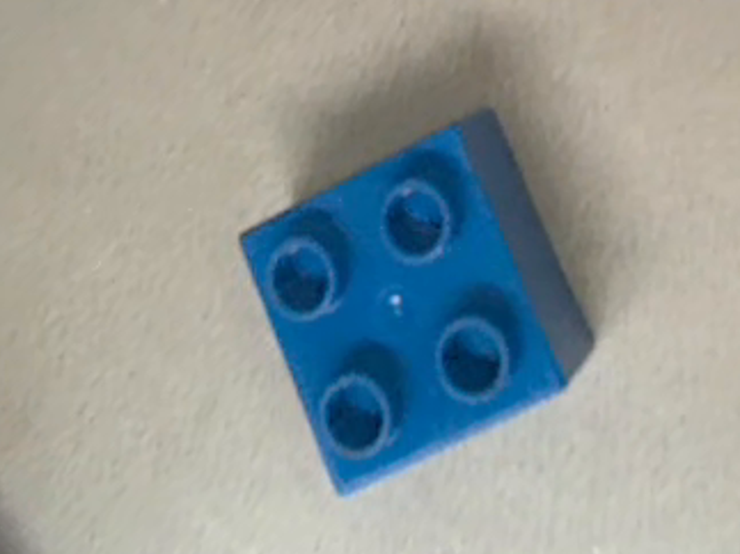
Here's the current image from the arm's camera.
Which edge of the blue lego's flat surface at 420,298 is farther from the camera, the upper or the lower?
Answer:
lower
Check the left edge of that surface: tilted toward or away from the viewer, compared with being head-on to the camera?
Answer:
away
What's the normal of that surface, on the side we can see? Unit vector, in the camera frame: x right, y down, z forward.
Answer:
x=-0.29, y=0.19, z=-0.94
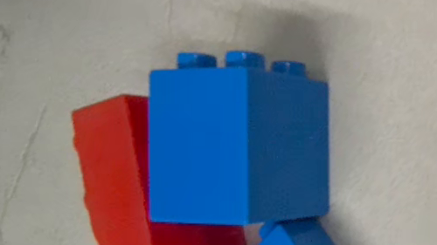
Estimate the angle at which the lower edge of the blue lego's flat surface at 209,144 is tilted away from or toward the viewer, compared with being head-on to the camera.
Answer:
0°
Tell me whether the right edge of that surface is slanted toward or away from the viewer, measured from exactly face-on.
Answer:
toward
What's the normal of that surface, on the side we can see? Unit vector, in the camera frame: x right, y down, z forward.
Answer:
x=-0.70, y=-0.03, z=-0.71
